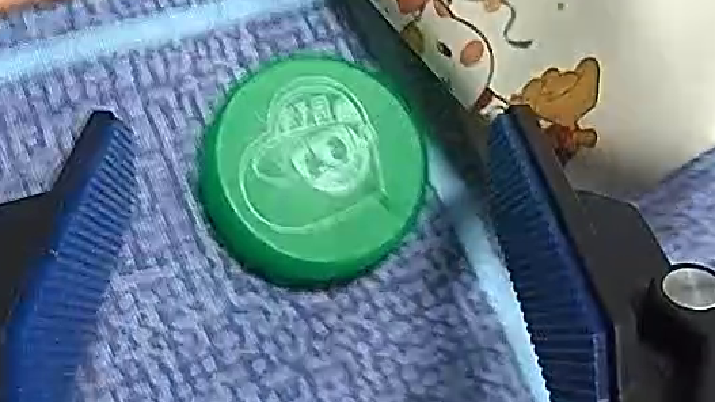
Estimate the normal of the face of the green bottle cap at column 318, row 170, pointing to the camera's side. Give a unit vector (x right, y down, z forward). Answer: [0.26, -0.19, -0.95]
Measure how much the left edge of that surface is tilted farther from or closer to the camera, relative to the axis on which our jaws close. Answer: Closer by 11 deg
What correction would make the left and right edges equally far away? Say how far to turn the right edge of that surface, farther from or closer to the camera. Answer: Turn it closer to the camera by 13 deg
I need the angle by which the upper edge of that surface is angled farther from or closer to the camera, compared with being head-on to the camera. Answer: Farther by 13 deg
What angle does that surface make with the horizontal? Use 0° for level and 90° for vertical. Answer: 3 deg
